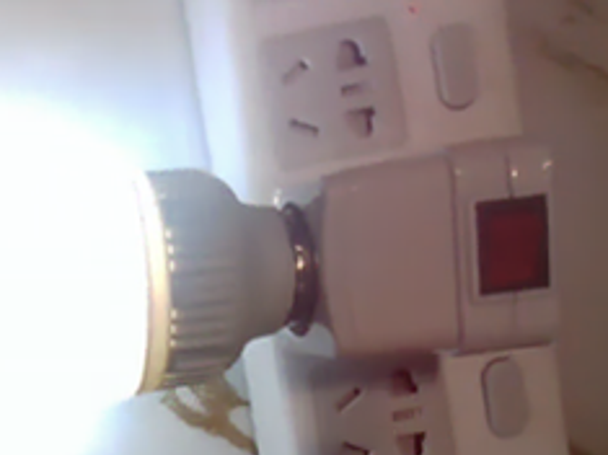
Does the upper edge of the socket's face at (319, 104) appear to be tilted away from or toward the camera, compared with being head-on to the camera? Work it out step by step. Normal (right, down, forward): (0.31, -0.08, -0.95)
Result: Away
